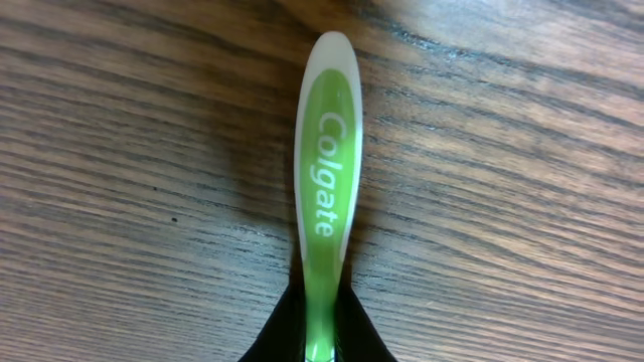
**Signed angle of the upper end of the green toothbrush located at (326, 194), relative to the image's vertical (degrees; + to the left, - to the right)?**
-3

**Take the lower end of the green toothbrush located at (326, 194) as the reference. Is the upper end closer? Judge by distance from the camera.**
yes

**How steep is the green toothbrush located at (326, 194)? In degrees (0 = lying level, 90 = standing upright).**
7 degrees

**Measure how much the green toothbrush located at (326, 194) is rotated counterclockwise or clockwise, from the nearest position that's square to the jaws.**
2 degrees clockwise

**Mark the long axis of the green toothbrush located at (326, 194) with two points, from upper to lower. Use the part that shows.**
(336, 32) and (317, 361)

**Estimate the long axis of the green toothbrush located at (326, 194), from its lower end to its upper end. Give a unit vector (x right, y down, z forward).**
(0.05, -0.92, -0.39)

